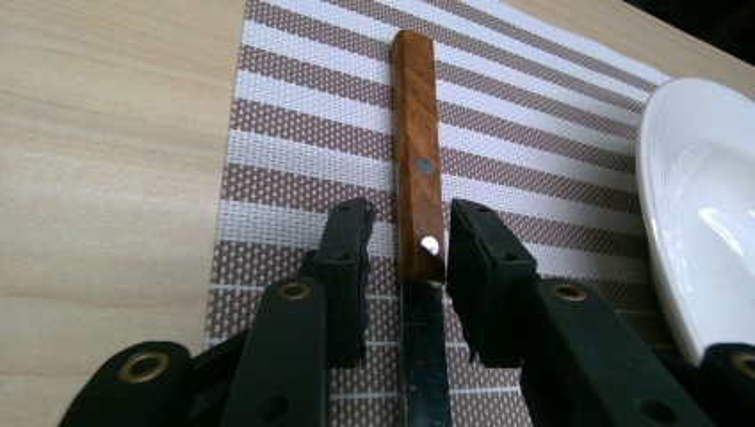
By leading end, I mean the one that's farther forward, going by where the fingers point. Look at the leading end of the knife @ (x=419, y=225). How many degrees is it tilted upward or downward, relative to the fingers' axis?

Up by 48°

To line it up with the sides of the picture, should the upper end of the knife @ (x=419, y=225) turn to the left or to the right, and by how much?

Turn it right by 2°

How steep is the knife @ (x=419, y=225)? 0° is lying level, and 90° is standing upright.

2°

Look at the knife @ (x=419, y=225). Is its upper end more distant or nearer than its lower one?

More distant

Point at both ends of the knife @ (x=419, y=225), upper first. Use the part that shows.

(x=413, y=30) and (x=424, y=426)

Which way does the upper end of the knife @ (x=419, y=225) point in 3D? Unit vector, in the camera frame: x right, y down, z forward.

(0.02, -0.92, 0.39)

